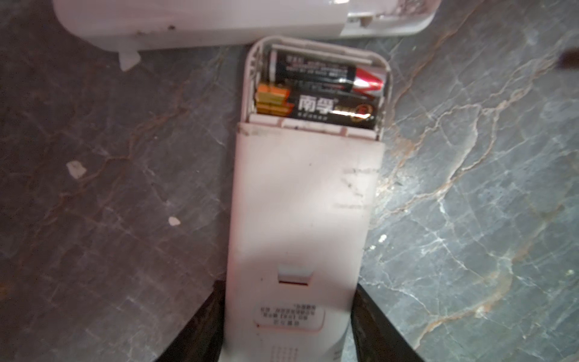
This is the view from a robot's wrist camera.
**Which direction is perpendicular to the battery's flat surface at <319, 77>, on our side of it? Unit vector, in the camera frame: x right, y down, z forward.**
x=0.04, y=0.16, z=-0.99

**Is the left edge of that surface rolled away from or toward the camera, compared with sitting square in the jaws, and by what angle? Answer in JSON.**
{"direction": "toward", "degrees": 1}

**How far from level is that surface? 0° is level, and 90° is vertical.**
2°

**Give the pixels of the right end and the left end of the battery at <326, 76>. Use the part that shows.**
<386, 87> and <268, 66>

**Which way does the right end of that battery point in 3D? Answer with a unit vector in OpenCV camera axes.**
x=0.99, y=0.14, z=0.07

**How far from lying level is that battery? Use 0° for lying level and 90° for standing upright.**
1°

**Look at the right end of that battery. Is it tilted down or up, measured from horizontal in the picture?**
down

